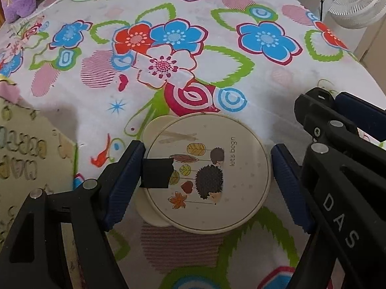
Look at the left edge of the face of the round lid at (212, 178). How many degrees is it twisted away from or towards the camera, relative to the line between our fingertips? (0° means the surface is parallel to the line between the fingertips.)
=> towards by 1 deg
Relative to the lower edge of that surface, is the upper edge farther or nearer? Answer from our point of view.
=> farther
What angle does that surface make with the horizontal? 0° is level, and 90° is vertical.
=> 4 deg
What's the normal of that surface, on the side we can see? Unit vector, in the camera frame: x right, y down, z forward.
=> (-0.04, -0.32, -0.95)
